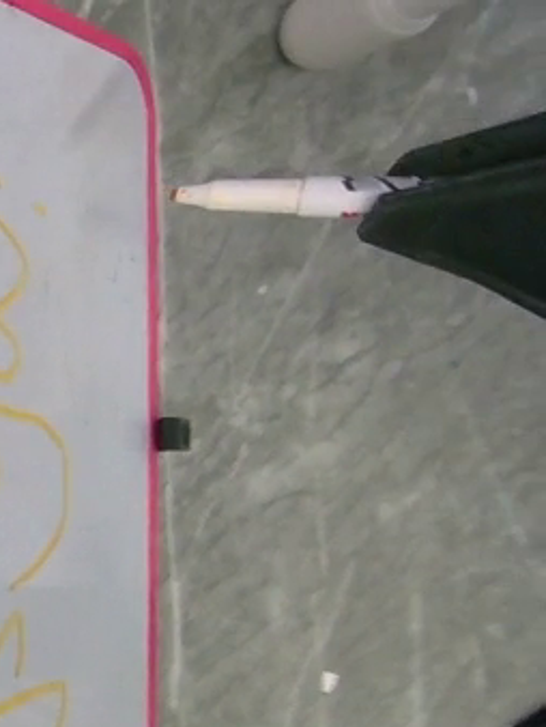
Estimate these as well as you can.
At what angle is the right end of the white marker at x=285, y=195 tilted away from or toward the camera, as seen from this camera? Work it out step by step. Ends: right x=415, y=195; left x=171, y=195
Axis, left to right (right, down, forward): [0.98, 0.16, -0.14]
Result: toward the camera by 9 deg
